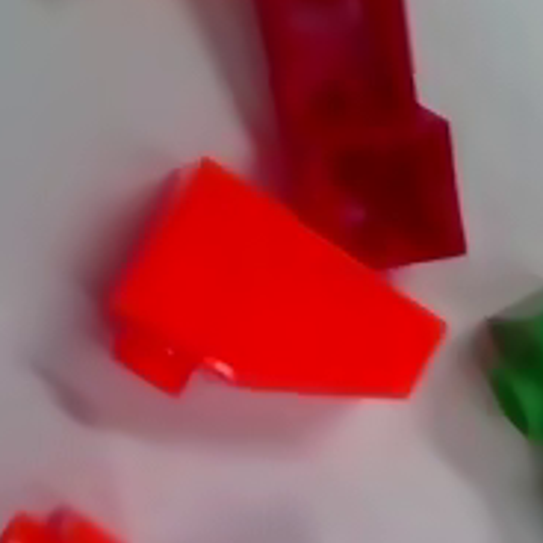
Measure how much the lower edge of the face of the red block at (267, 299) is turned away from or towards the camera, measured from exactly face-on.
towards the camera by 3°
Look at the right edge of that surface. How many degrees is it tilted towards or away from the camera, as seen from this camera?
away from the camera by 13°
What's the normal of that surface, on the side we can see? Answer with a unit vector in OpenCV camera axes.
(0.23, -0.06, -0.97)
